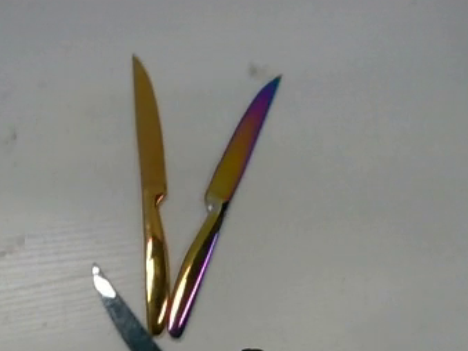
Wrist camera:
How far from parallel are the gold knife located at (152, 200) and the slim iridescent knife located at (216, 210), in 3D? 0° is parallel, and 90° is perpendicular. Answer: 24°
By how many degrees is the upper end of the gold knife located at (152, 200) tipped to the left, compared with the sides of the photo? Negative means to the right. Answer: 3
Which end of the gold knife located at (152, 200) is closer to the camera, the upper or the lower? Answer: the lower end
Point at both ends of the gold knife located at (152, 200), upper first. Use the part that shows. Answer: (144, 55) and (159, 334)
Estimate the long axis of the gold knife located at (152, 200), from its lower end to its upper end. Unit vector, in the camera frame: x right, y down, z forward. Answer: [-0.10, -0.91, 0.41]
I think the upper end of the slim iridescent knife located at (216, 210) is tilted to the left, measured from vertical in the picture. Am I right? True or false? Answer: false
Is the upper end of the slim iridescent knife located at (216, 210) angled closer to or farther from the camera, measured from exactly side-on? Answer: farther from the camera
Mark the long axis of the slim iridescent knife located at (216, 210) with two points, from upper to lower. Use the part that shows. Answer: (269, 73) and (166, 334)
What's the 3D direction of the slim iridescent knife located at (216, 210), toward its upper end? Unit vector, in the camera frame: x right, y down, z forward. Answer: [0.31, -0.83, 0.46]
